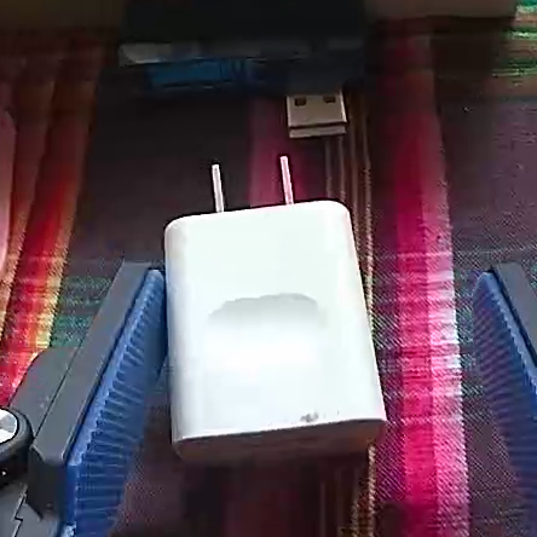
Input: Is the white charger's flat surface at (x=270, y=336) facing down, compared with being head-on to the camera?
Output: no
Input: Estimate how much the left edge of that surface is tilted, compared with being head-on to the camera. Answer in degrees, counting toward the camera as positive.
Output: -6
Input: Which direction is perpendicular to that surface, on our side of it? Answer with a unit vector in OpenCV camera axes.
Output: x=-0.10, y=-0.44, z=-0.89
